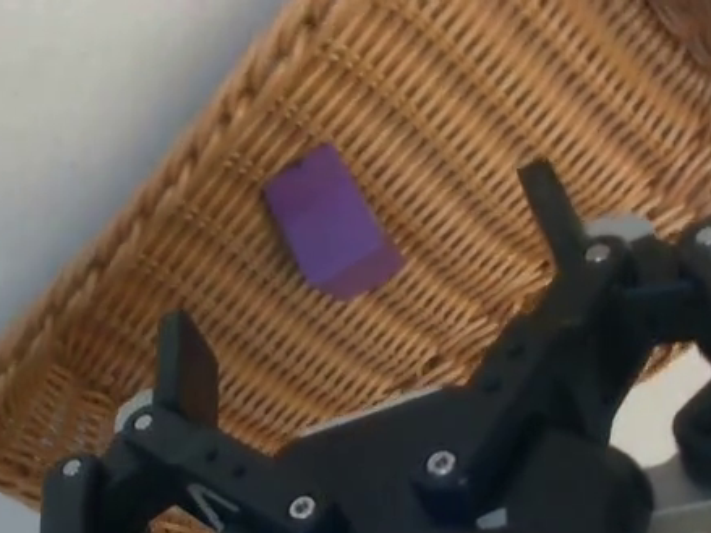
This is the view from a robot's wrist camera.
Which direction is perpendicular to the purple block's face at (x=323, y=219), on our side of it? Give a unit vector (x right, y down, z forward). [-0.19, -0.12, -0.98]
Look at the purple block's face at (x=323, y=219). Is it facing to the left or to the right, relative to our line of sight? Left.
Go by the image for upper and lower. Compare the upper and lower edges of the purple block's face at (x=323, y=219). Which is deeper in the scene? Upper.
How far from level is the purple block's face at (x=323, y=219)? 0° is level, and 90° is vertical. 40°.
